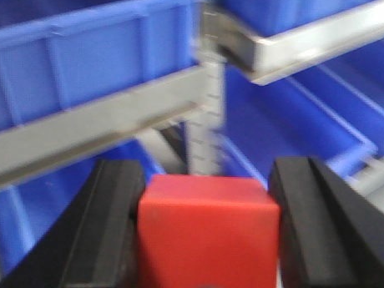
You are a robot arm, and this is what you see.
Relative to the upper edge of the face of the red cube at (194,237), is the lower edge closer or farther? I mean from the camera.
Farther
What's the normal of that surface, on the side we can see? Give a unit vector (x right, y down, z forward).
(-0.01, 0.35, -0.94)
